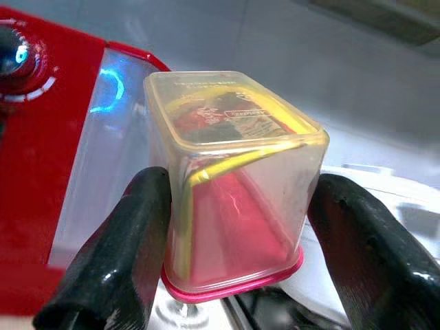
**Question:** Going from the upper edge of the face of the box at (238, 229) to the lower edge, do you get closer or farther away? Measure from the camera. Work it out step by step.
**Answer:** Normal (right, down, forward): x=0.26, y=0.47, z=-0.84
Result: Farther away

